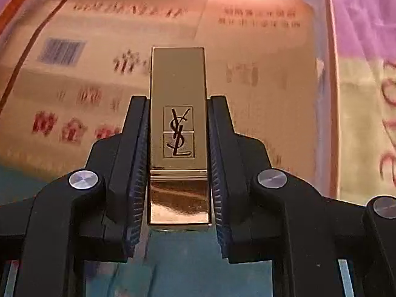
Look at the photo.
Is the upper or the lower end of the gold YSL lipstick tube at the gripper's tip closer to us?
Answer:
Lower
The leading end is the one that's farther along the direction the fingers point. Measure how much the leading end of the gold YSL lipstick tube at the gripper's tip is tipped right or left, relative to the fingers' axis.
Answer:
Left by 3 degrees
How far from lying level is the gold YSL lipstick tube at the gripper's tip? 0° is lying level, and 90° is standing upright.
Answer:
8 degrees
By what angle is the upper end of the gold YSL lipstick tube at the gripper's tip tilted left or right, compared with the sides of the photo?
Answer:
Left by 3 degrees
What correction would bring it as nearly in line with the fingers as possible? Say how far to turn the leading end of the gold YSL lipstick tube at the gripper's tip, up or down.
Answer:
Turn it down by 35 degrees
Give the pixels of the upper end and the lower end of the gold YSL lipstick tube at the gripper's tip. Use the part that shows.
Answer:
column 175, row 47 and column 184, row 228
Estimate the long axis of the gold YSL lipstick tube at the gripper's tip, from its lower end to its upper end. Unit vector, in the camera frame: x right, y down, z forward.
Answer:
[-0.07, -0.94, 0.32]
